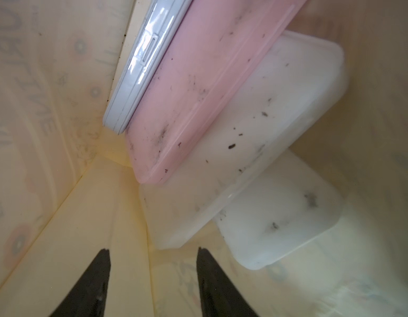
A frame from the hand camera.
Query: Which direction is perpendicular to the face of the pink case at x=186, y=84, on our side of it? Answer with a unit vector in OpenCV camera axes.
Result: [-0.57, -0.08, -0.82]
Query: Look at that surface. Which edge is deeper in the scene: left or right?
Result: left
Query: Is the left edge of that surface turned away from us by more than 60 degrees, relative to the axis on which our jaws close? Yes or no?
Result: no
